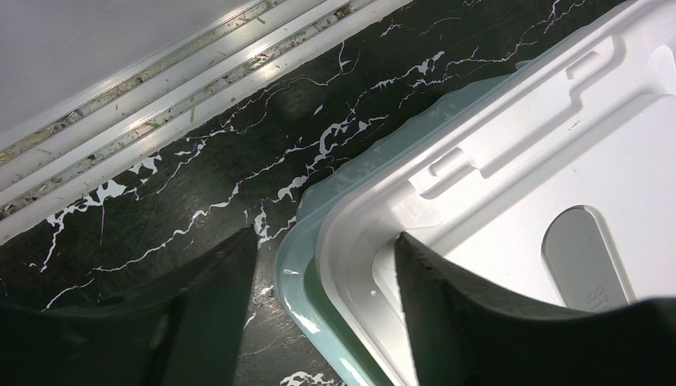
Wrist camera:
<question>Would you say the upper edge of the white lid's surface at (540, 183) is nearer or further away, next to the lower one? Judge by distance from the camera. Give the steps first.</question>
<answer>Normal (right, down, forward): (0.20, 0.20, -0.96)
Result: Nearer</answer>
